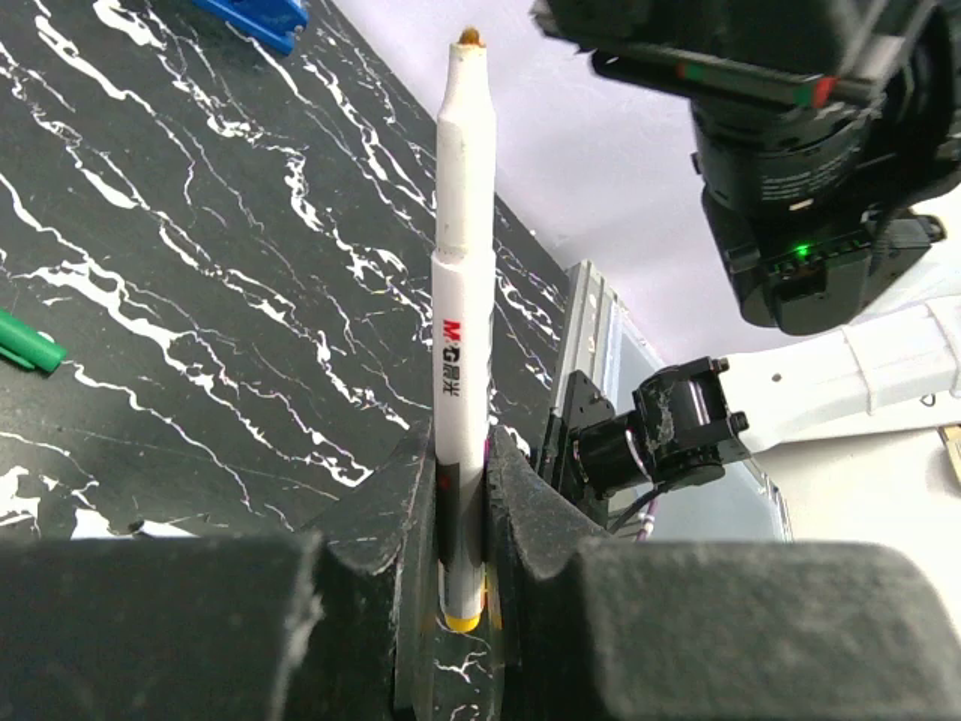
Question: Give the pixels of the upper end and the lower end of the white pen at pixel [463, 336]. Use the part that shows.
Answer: [468, 29] and [458, 631]

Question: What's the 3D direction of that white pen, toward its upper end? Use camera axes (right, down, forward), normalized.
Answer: (0.03, -0.87, -0.49)

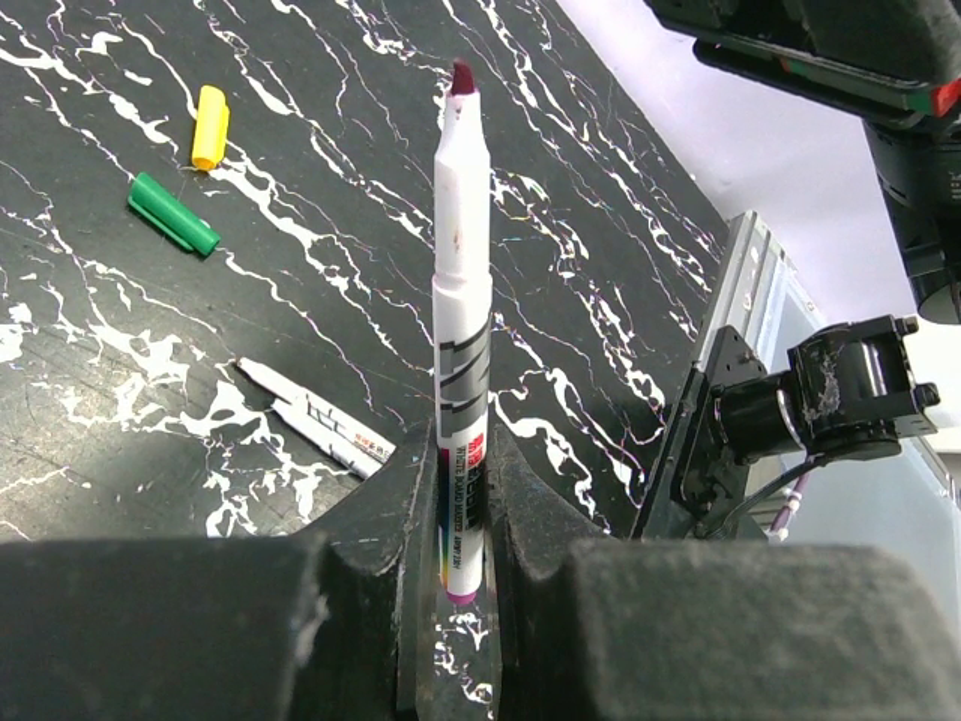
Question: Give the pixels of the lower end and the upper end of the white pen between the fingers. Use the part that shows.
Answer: [463, 604] and [461, 60]

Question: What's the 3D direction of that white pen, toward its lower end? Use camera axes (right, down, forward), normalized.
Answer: (-0.01, 0.81, 0.58)

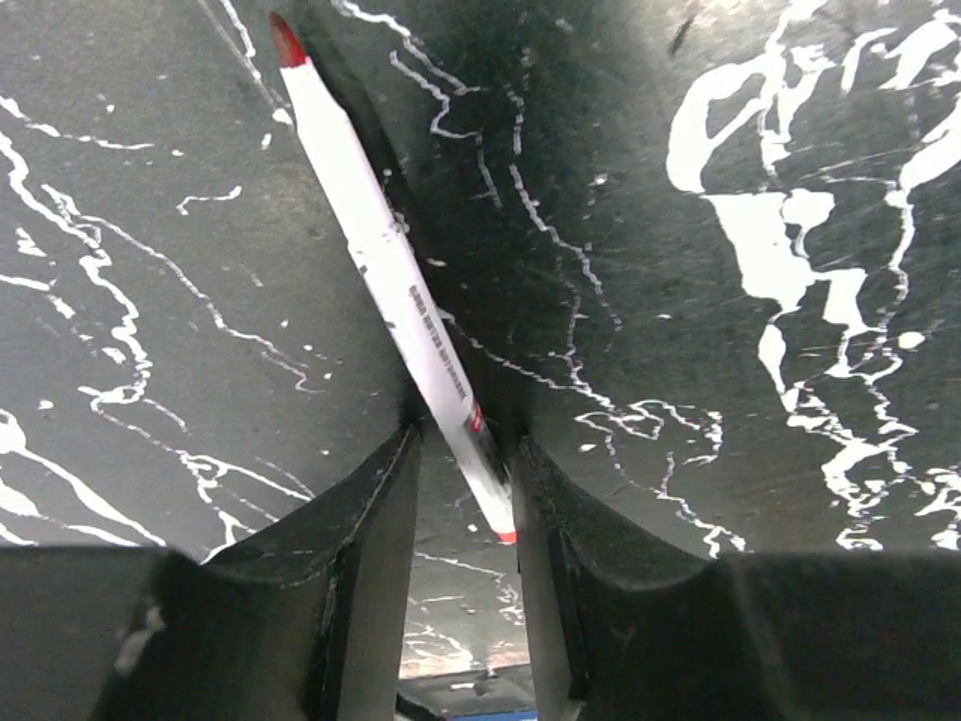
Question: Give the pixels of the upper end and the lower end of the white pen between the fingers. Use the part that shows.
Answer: [270, 14] and [516, 541]

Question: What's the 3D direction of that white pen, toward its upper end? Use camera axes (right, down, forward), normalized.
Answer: (-0.28, -0.72, -0.64)

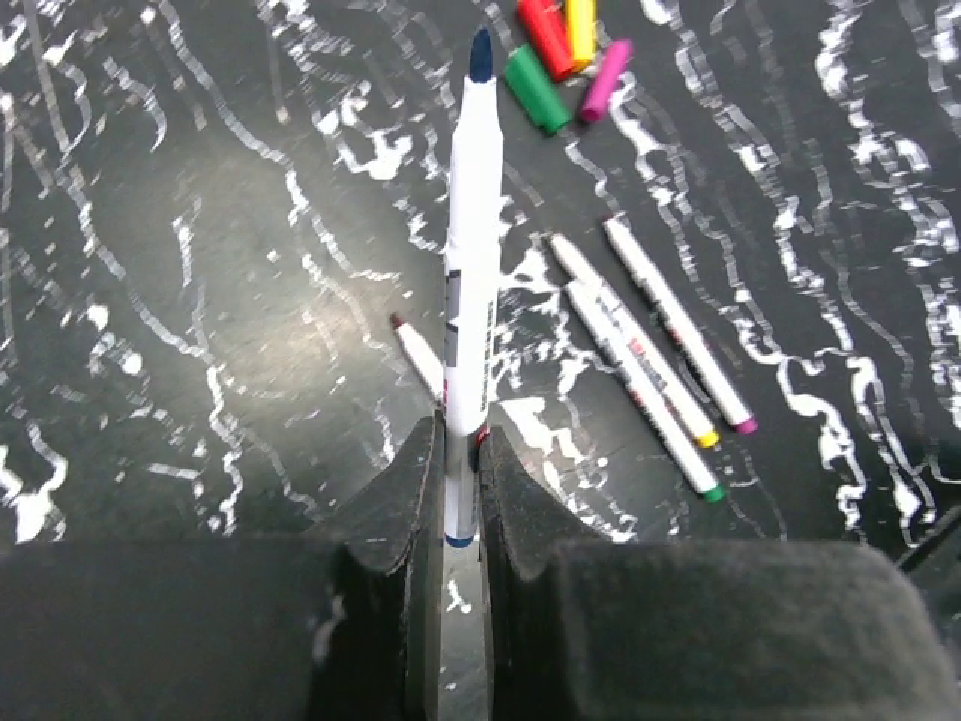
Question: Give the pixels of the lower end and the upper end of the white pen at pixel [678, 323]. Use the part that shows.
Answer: [750, 432] and [609, 219]

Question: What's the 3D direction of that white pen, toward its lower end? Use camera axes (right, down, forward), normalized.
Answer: (0.57, 0.82, 0.05)

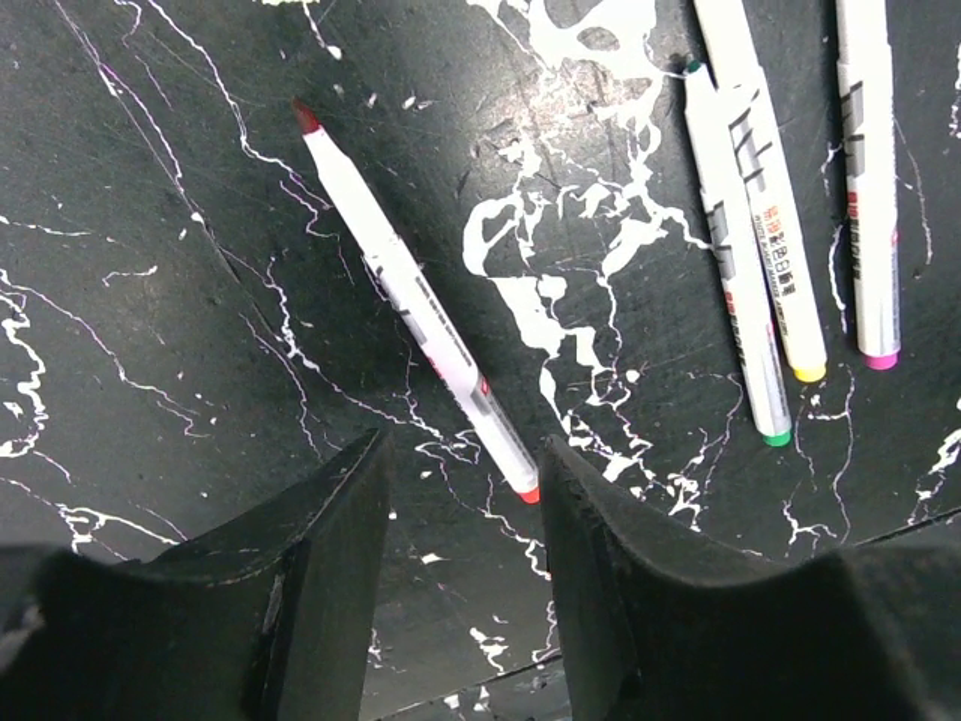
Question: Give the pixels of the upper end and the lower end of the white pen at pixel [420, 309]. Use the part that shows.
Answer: [292, 101] and [538, 501]

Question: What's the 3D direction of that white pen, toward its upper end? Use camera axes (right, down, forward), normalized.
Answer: (-0.41, -0.72, -0.56)

